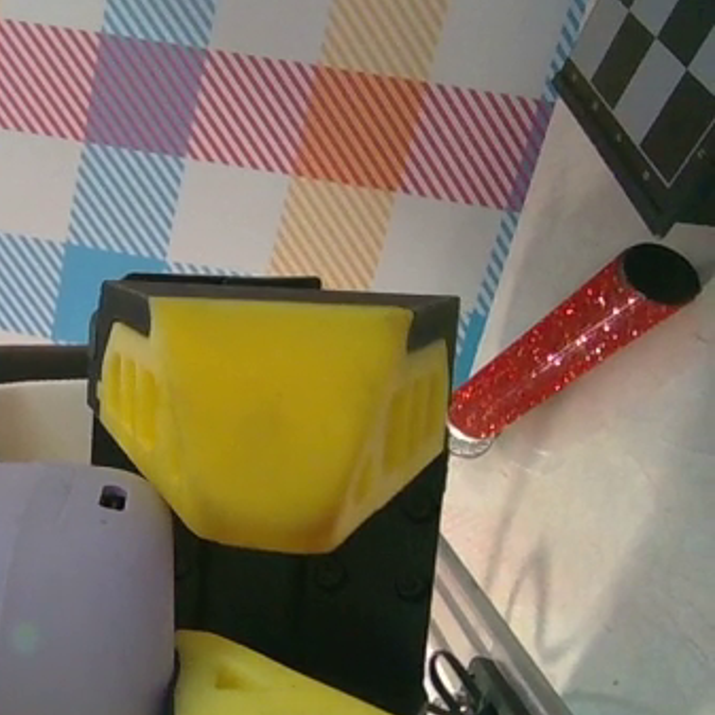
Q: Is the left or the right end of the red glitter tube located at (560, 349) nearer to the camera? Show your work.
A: Ends: right (685, 260); left (451, 427)
Axis, left to right (right, down, forward): [0.37, -0.43, -0.83]
Result: The right end.
